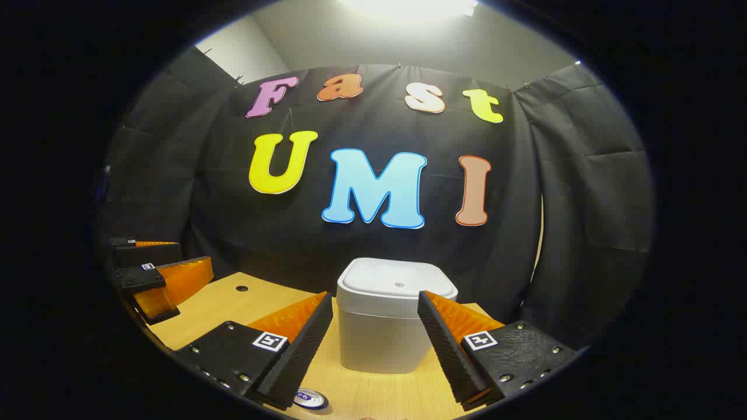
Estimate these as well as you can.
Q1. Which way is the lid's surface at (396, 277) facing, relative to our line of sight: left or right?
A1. right

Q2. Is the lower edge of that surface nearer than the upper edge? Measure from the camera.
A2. yes

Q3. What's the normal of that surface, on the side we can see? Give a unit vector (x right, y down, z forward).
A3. (0.08, -1.00, 0.05)

